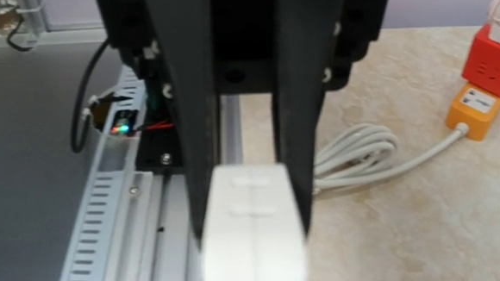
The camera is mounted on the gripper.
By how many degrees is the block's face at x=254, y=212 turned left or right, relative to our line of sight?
2 degrees right
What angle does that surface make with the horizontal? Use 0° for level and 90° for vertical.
25 degrees
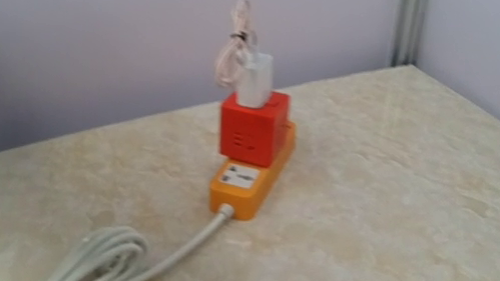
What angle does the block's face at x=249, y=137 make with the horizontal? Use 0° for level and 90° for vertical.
88 degrees
